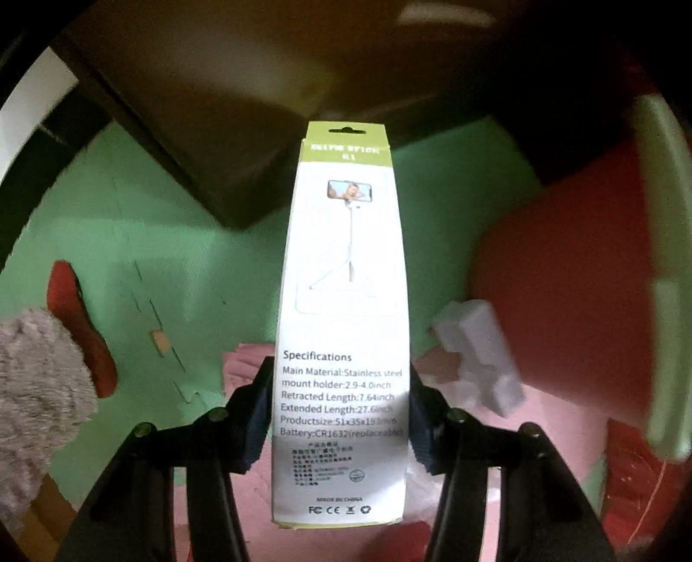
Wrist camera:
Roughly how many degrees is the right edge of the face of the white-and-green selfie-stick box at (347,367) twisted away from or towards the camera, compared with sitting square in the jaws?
3° away from the camera
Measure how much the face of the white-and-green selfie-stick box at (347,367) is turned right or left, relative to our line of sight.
5° right
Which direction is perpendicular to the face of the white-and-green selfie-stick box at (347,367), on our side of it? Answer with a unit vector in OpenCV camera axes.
[0.09, -0.41, -0.91]
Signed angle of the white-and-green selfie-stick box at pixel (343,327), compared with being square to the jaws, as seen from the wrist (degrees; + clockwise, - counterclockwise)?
2
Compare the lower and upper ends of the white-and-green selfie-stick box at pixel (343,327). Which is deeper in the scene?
the upper end
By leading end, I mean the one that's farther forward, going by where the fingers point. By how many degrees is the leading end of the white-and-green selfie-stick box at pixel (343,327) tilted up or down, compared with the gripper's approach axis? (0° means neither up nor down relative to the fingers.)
54° up
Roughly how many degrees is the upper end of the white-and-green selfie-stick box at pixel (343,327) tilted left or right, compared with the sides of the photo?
1° right
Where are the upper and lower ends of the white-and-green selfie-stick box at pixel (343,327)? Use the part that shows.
(346,121) and (338,530)
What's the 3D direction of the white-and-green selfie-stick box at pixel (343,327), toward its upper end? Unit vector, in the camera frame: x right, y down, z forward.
[0.01, -0.92, 0.40]
